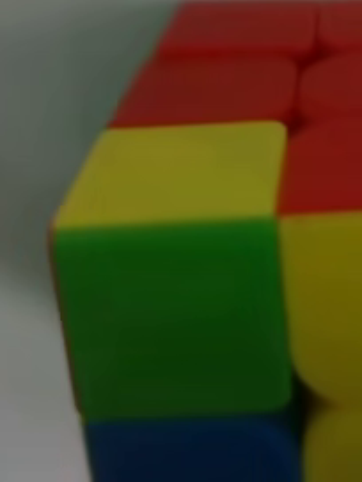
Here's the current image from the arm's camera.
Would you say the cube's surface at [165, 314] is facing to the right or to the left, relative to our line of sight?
To the left
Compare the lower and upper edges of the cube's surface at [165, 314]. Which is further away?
The lower edge
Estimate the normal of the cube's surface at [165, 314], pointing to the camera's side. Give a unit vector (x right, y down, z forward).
(-0.12, 0.48, -0.87)
